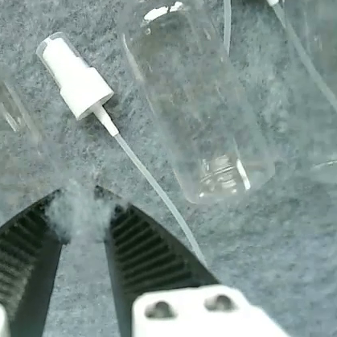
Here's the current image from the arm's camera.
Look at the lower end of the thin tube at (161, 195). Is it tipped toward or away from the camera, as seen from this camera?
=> Away.
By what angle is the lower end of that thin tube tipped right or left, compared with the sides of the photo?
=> Right by 36°.
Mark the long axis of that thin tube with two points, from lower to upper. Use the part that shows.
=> (210, 262) and (117, 134)
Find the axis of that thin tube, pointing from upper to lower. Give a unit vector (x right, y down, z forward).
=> [0.56, 0.80, 0.20]
